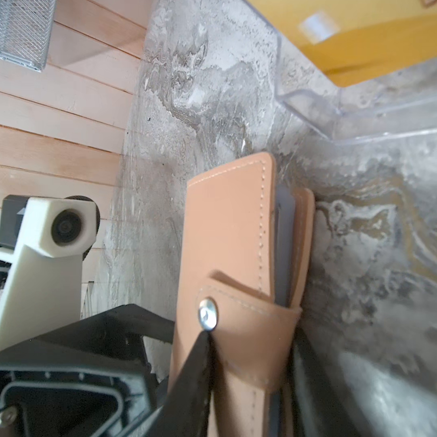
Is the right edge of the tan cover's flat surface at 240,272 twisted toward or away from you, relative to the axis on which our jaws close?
Toward.
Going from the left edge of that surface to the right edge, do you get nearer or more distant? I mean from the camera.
Nearer.
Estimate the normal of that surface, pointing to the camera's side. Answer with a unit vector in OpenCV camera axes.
[-0.77, -0.18, -0.61]
